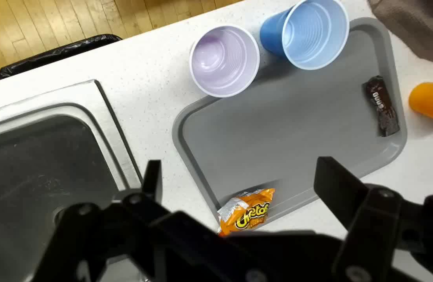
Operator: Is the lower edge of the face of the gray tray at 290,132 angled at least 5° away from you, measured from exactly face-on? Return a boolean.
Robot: True
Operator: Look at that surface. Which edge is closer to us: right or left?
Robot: Left.
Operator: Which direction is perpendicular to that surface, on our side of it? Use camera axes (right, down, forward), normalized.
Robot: x=0.23, y=0.36, z=-0.91
